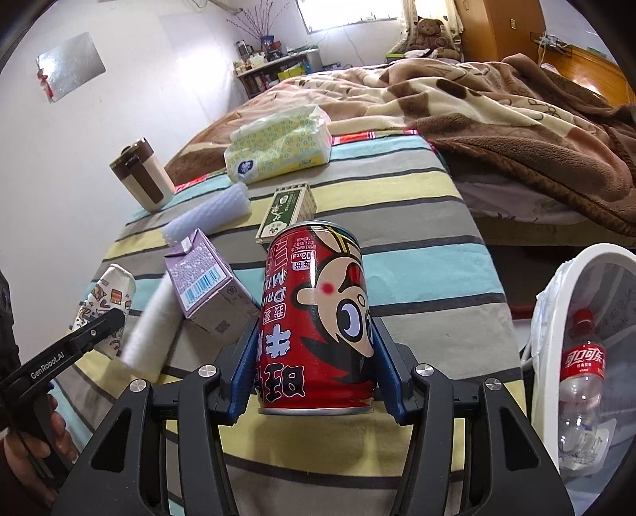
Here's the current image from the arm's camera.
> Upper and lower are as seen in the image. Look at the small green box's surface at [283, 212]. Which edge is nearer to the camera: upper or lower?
lower
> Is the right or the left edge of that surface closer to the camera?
right
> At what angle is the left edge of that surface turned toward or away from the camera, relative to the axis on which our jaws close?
away by 15 degrees
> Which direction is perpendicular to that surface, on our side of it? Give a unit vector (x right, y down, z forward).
x=-0.24, y=-0.64, z=-0.73
